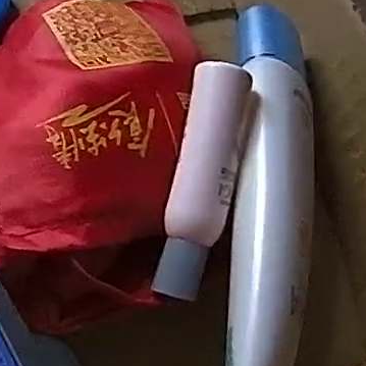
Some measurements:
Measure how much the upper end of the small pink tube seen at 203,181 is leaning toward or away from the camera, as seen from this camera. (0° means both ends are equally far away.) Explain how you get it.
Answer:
Ends: upper 224,61; lower 172,298
Axis, lower to upper (right, down, forward): x=0.22, y=-0.97, z=0.12
Result: Away from the camera by 7 deg
